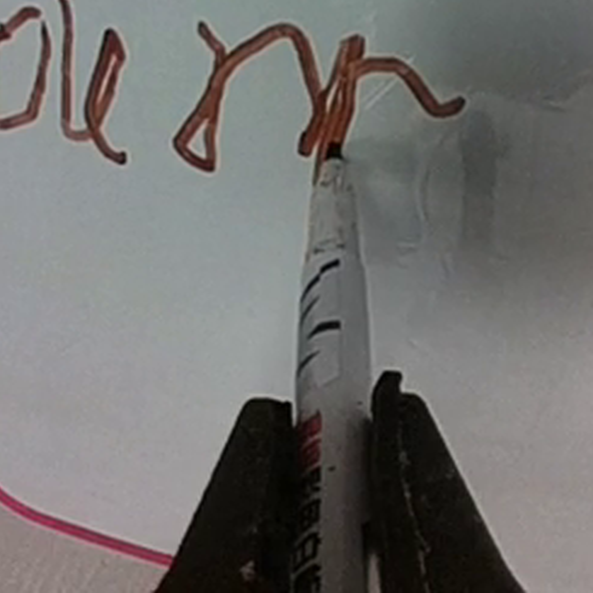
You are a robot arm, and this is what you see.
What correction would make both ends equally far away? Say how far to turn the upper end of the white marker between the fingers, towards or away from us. Turn it 61 degrees towards us.
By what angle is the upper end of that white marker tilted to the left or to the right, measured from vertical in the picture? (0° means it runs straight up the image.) 0 degrees.
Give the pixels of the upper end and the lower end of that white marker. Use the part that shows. (333, 146) and (332, 592)
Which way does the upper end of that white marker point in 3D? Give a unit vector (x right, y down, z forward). x=0.04, y=-0.50, z=0.87
